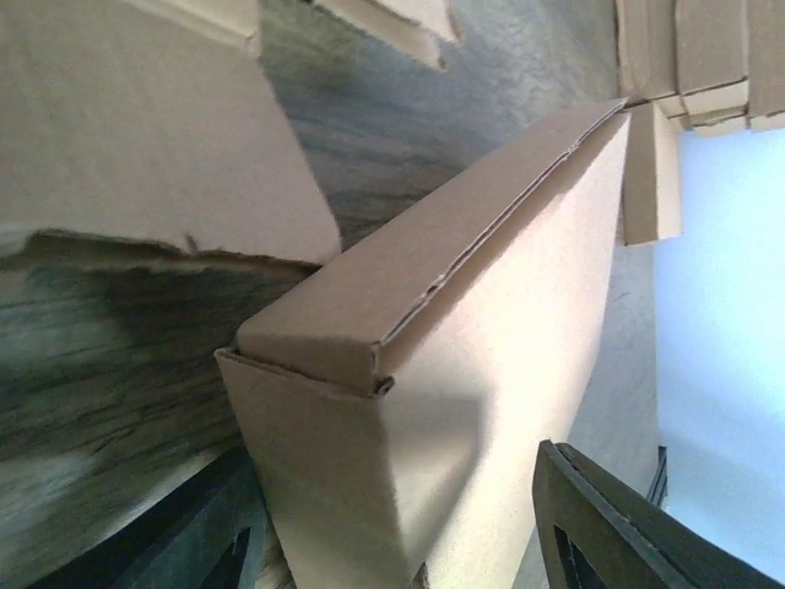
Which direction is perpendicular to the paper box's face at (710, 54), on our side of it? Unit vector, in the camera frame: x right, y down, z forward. (-0.55, 0.11, -0.82)
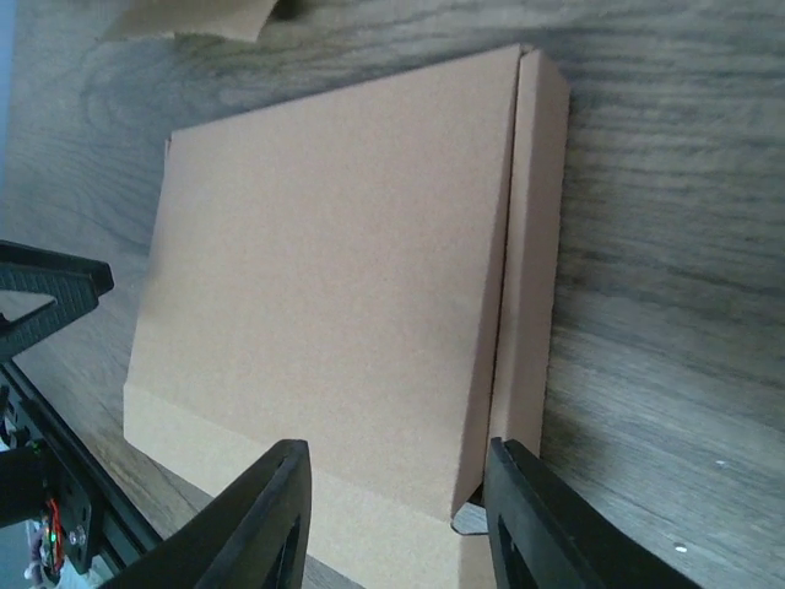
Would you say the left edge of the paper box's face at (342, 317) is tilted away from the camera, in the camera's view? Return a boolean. True
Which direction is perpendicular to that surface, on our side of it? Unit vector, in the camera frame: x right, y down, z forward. (-0.60, -0.12, -0.79)
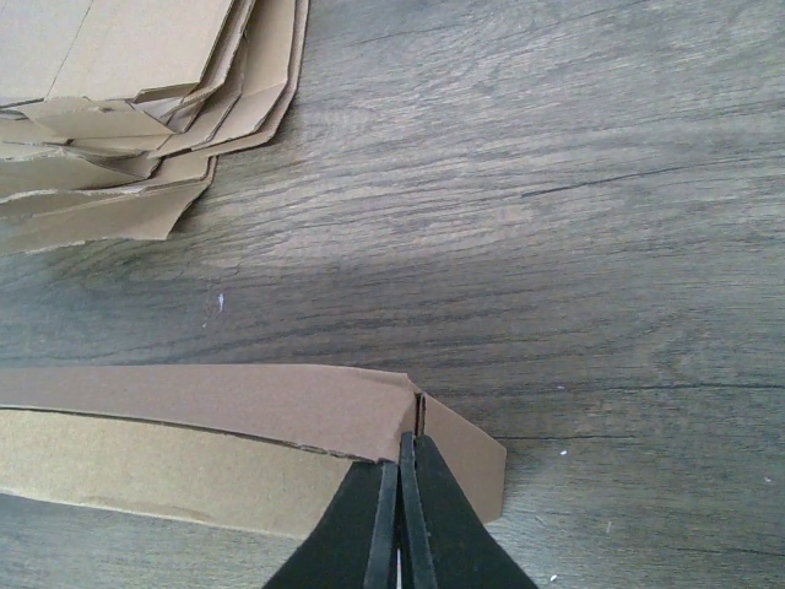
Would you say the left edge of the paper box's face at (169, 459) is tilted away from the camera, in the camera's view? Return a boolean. True
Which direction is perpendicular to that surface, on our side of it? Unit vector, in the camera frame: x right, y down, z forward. (-0.36, -0.20, -0.91)
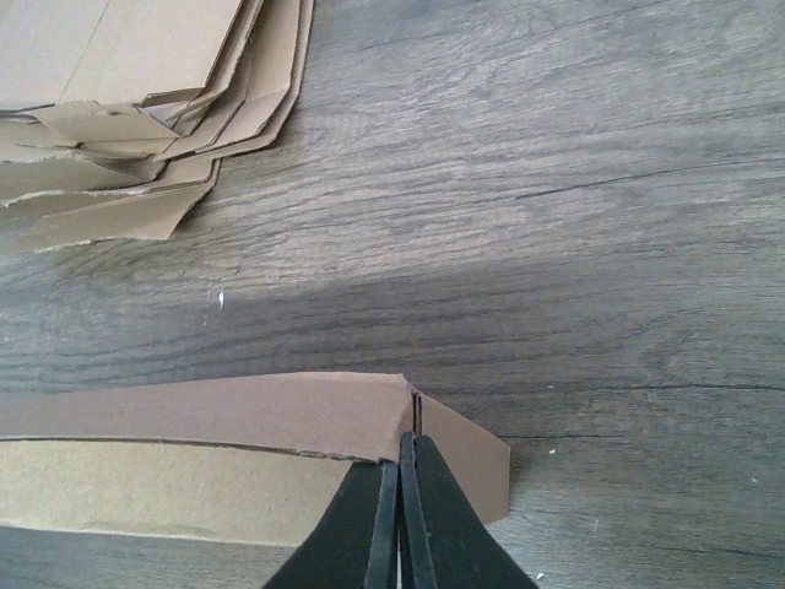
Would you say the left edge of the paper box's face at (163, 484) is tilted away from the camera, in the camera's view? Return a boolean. True
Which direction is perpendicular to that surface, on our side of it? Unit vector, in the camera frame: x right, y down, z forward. (-0.30, -0.11, -0.95)
